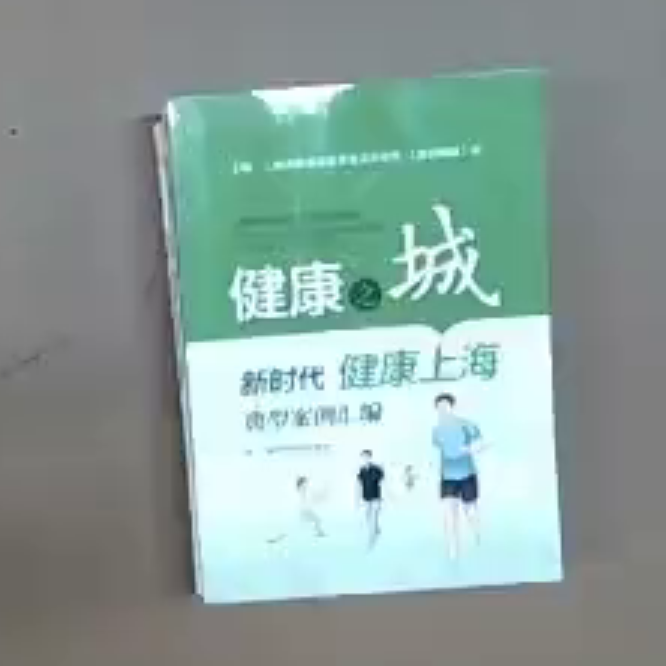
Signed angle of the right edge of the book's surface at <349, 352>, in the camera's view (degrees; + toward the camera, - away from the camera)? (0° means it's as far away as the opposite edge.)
-10
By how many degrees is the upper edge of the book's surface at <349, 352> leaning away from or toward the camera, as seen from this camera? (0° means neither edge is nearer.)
Toward the camera by 7°.
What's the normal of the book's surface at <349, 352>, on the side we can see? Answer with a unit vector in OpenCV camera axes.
x=0.16, y=0.10, z=-0.98
